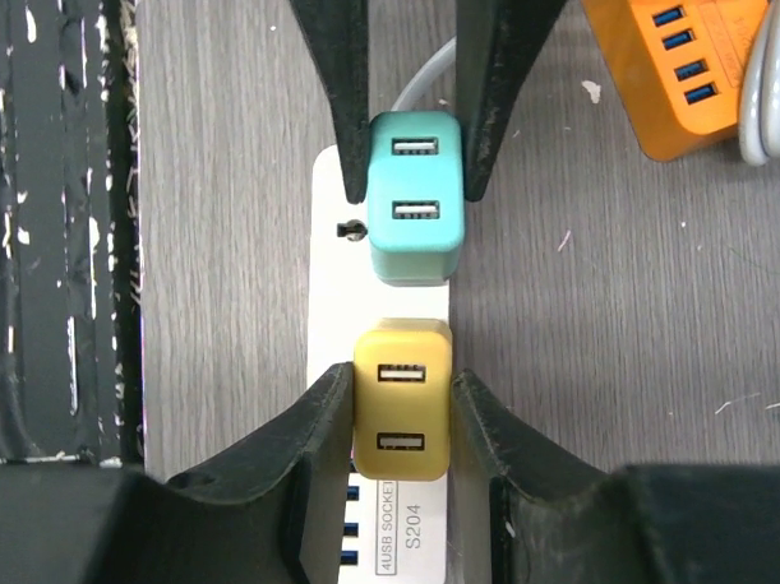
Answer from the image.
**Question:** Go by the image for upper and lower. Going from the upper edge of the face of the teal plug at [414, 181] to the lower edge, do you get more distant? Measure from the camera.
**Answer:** No

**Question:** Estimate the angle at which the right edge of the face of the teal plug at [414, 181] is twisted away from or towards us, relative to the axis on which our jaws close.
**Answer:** 0 deg

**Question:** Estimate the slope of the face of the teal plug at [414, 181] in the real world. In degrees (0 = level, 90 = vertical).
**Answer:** 7 deg

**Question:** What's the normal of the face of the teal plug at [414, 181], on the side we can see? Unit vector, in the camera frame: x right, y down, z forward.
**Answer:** [-0.04, -0.19, -0.98]

